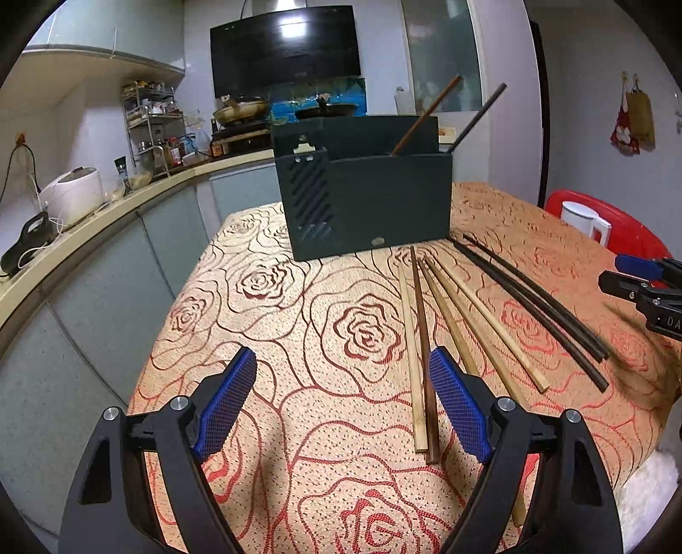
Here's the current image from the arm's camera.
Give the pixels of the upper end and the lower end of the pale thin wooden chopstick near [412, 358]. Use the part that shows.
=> [399, 264] and [420, 452]
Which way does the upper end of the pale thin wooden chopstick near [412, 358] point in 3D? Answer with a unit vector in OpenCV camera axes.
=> (0.10, -0.54, 0.84)
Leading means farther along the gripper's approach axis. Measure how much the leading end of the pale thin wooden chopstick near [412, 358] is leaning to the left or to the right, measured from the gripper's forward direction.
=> 7 degrees right
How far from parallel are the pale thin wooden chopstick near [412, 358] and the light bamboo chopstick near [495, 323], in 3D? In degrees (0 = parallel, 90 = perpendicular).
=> 14 degrees
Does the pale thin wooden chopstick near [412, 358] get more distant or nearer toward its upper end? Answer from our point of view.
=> More distant
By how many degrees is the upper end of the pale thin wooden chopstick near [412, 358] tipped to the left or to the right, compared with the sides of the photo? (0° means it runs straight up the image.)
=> 7 degrees left
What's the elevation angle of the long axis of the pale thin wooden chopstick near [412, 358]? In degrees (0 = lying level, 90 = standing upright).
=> 0 degrees
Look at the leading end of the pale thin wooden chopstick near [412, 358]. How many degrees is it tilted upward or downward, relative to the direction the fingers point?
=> 19 degrees up
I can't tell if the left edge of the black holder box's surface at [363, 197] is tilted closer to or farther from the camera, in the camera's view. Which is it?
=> Closer
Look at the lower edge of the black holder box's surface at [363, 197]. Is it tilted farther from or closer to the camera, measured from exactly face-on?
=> Farther
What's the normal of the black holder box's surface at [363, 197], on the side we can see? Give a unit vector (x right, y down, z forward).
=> (0.16, 0.52, -0.84)
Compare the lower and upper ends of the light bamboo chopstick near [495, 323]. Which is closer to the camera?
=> Lower
